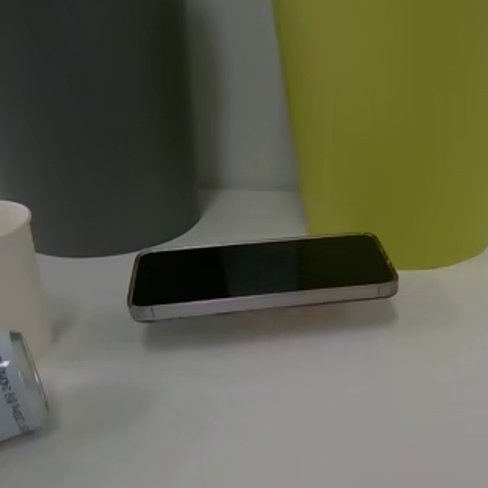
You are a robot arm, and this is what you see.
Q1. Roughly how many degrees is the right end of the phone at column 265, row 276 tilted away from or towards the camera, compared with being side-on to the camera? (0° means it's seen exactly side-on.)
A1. 2 deg away

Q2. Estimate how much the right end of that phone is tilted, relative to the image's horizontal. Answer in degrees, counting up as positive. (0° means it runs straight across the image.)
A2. 6

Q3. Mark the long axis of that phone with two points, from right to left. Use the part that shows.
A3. column 396, row 262 and column 126, row 291

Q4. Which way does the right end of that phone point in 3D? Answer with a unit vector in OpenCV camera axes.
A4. x=0.99, y=-0.12, z=0.01

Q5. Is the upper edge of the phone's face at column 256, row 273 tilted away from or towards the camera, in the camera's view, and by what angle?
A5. 63 deg away

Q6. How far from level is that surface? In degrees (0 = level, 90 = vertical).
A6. 1 deg

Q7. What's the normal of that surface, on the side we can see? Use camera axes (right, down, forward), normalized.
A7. x=-0.10, y=-0.91, z=-0.40

